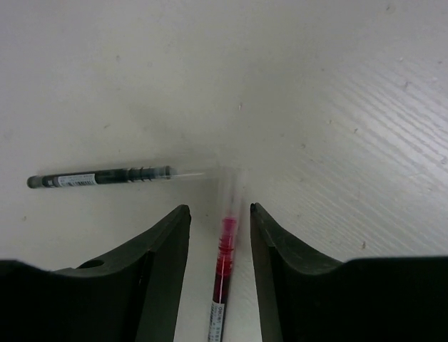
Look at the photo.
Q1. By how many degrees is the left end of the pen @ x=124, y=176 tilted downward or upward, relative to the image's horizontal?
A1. 4° downward

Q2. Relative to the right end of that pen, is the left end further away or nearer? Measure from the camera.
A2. Further away

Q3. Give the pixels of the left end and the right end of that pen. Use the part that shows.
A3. x=27, y=182 and x=205, y=170

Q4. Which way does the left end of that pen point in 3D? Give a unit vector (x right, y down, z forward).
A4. [-0.98, 0.06, 0.21]

